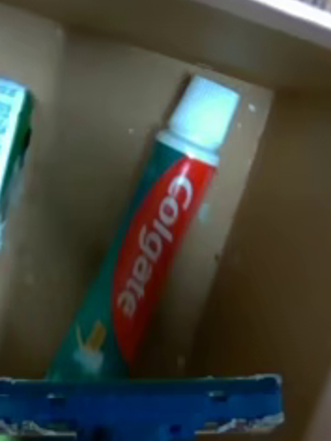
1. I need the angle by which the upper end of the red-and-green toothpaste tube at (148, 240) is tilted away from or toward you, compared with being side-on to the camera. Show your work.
Ends: upper (219, 84); lower (80, 391)
Axis, lower to upper (right, down, forward): x=0.41, y=-0.91, z=-0.09
Result: 8 degrees toward
